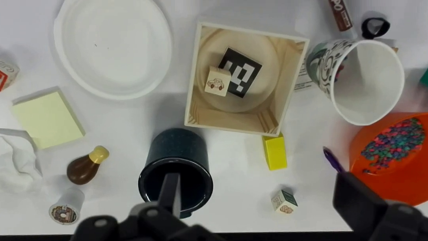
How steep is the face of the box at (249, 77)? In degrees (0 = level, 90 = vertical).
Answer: 2°
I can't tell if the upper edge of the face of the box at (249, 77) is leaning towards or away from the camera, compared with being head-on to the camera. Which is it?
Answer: towards
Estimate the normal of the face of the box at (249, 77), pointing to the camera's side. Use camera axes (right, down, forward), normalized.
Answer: (0.04, 0.43, -0.90)
